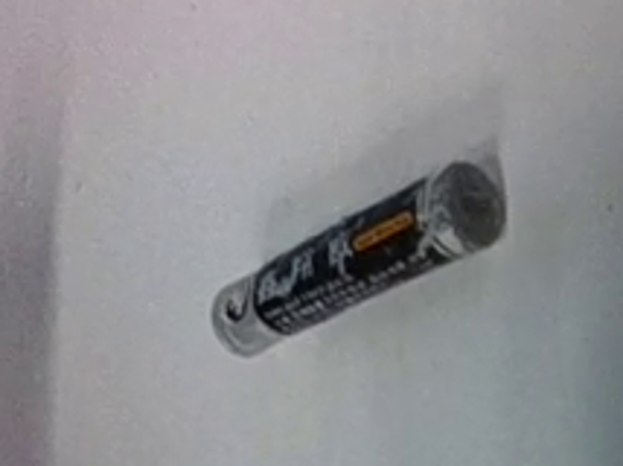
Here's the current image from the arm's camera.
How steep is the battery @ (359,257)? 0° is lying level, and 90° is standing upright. 1 degree
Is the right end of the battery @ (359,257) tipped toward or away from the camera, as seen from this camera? Toward
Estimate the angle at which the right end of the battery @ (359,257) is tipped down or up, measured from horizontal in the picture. 27 degrees up
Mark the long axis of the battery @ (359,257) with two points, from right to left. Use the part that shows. (505,188) and (217,335)
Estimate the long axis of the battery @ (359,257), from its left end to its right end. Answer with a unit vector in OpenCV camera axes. (0.64, -0.34, -0.69)
